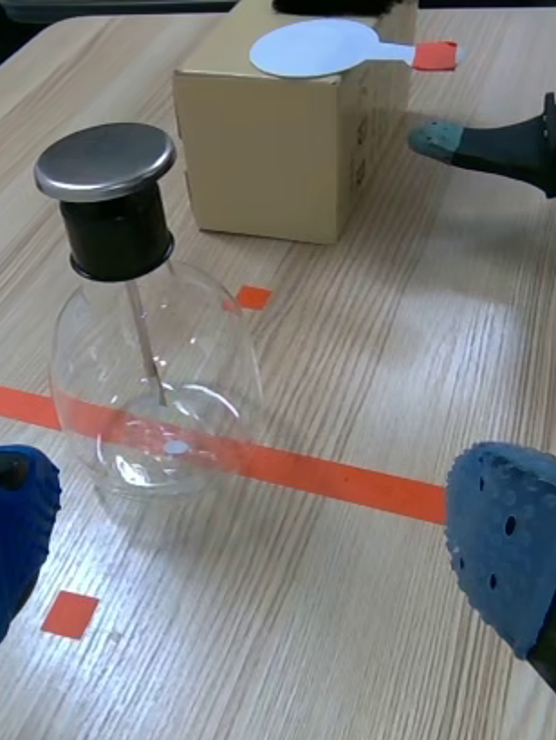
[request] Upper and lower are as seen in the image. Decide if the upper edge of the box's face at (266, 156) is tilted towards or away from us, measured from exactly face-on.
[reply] Towards us.
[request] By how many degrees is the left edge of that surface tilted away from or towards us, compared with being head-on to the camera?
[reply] 23 deg away from us.
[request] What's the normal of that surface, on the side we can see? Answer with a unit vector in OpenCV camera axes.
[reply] [-0.33, 0.70, -0.63]
